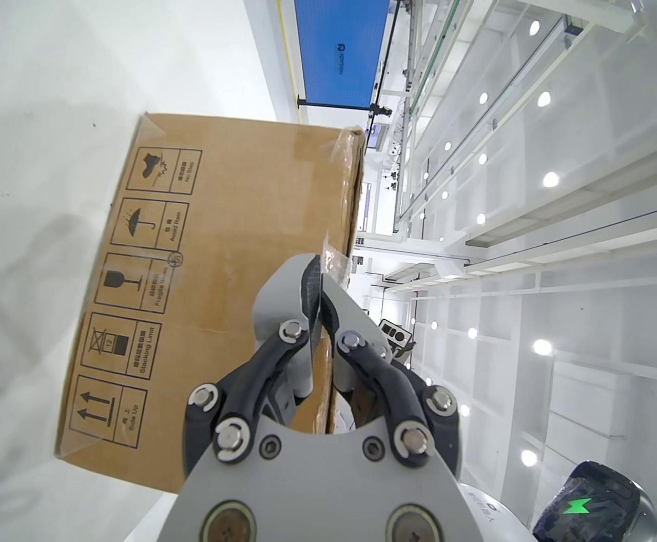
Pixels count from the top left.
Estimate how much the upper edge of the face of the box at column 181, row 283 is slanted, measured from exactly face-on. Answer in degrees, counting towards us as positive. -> -10
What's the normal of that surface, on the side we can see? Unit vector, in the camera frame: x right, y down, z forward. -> (-0.01, -0.20, -0.98)
